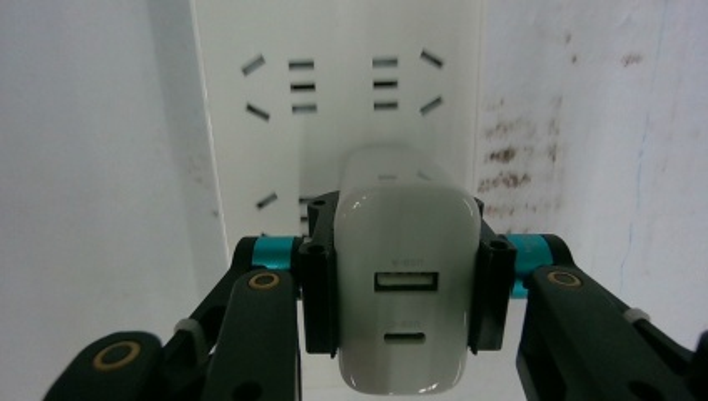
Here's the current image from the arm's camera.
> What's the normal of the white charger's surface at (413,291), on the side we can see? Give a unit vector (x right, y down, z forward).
x=0.03, y=0.28, z=-0.96
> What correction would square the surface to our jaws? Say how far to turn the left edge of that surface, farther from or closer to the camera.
Turn it farther from the camera by 2 deg.
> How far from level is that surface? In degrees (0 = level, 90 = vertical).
1 deg.
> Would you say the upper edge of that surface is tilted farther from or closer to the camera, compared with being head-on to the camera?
Closer.
